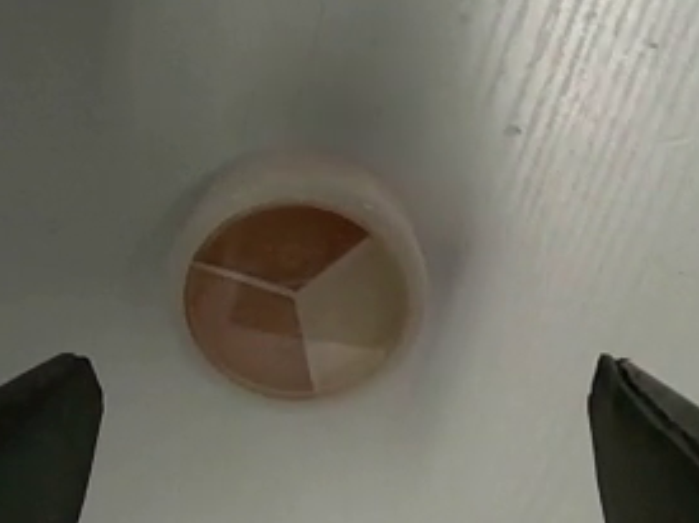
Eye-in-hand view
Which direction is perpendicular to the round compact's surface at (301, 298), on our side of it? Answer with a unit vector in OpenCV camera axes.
x=0.02, y=0.38, z=-0.93
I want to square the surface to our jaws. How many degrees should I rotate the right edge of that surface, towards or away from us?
turn it 3 degrees towards us
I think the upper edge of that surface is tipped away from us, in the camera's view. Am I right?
no
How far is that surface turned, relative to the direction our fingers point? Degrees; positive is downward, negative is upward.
-28
